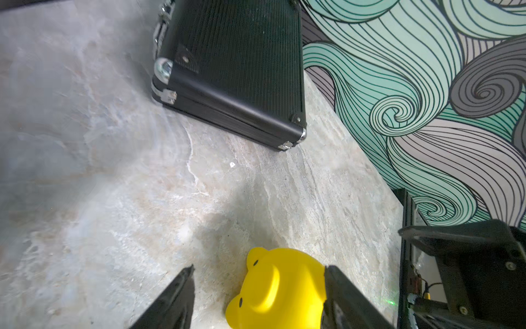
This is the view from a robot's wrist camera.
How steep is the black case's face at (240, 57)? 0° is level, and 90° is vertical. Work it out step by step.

Normal (right, down, forward): x=0.57, y=-0.29, z=-0.77
Up: x=0.56, y=-0.30, z=-0.78
Result: 1 degree.

